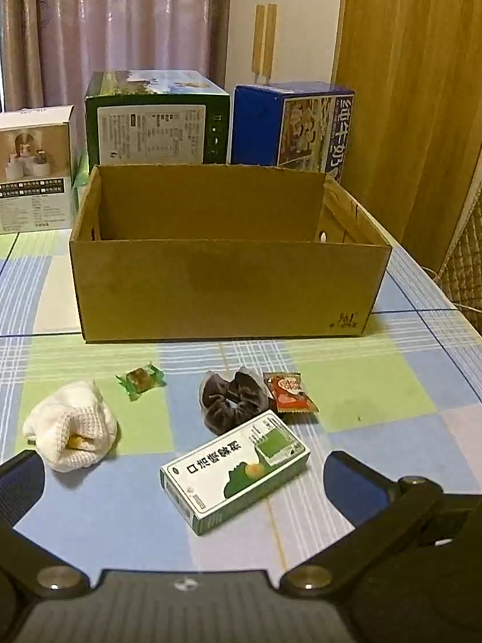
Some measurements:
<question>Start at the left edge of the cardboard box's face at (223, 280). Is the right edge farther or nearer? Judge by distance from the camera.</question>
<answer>farther</answer>
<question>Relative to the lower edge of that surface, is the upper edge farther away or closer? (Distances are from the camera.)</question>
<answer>closer</answer>
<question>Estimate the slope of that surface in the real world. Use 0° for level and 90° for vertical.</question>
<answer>89°</answer>
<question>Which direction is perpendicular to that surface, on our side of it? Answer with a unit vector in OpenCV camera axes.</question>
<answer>x=0.16, y=0.66, z=-0.73</answer>
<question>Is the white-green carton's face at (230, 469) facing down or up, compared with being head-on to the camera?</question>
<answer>up</answer>
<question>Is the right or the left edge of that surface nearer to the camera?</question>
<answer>the left edge</answer>
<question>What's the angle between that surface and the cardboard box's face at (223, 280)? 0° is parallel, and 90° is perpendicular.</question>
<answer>89°</answer>
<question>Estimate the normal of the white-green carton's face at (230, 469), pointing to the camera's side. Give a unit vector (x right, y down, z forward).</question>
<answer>x=0.14, y=-0.77, z=-0.63</answer>
